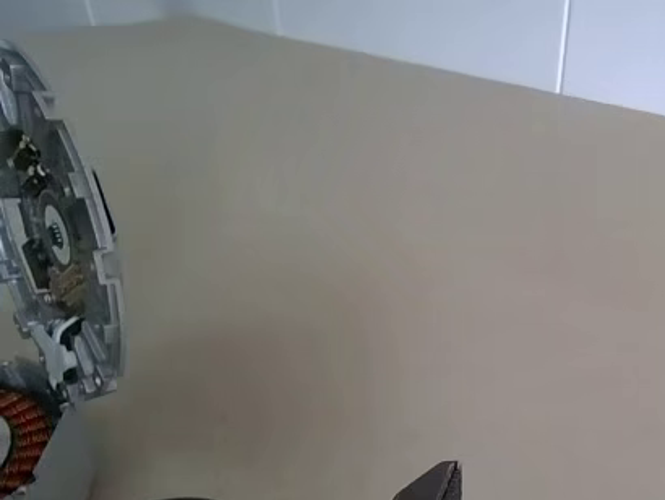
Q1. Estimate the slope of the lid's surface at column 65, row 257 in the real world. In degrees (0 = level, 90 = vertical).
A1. 78 degrees

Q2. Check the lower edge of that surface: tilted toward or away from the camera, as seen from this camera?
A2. away from the camera

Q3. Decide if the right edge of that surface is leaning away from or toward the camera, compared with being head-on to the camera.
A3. toward the camera

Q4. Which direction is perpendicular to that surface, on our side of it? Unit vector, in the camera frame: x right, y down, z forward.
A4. (-0.73, 0.17, -0.66)

